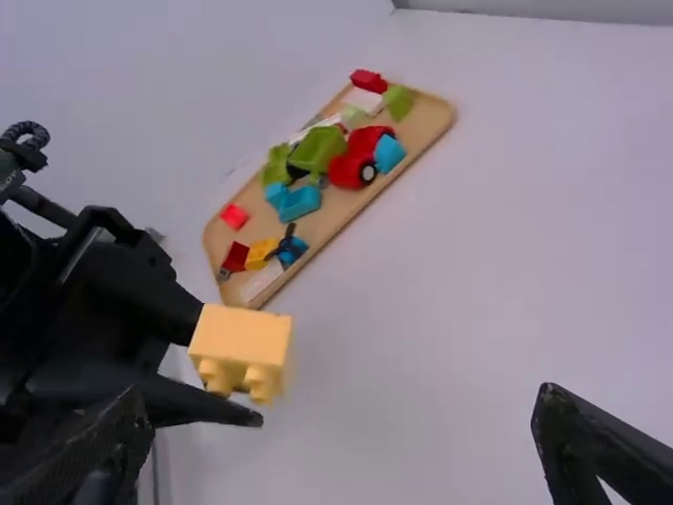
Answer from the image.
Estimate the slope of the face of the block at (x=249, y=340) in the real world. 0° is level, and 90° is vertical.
37 degrees
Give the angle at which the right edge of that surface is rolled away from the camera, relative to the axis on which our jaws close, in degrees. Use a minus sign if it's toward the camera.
4
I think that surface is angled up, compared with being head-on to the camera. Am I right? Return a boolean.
true
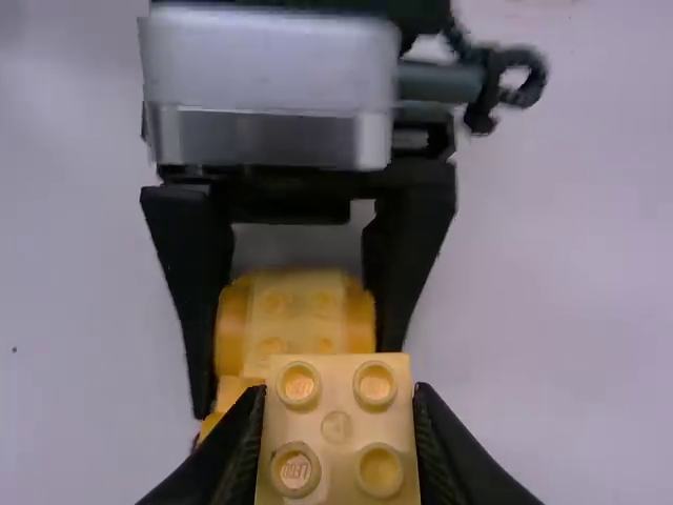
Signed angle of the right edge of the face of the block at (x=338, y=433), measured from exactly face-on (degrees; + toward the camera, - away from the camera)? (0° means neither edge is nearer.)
1
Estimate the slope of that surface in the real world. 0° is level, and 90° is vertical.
6 degrees
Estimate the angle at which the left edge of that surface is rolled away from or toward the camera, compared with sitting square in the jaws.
0 degrees
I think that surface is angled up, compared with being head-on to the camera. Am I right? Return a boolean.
true
